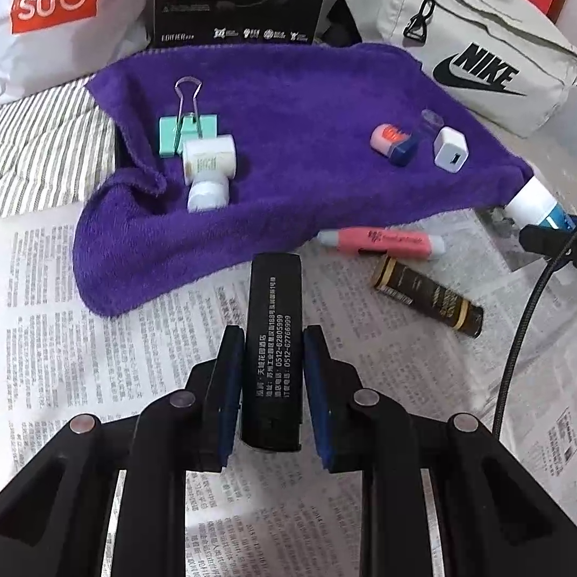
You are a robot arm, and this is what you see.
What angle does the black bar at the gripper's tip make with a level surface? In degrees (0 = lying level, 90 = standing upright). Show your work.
Ends: upper (273, 253); lower (270, 452)
Axis, lower to upper (right, down, forward): x=-0.01, y=-0.90, z=0.44
Up: x=0.20, y=-0.44, z=-0.88
Result: 0°

